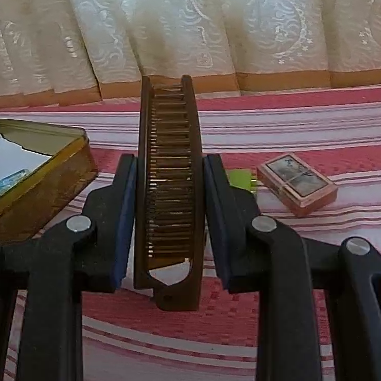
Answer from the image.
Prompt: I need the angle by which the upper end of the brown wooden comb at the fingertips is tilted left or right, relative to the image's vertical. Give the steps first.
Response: Ends: upper <171, 75>; lower <164, 310>
Result: 2 degrees right.

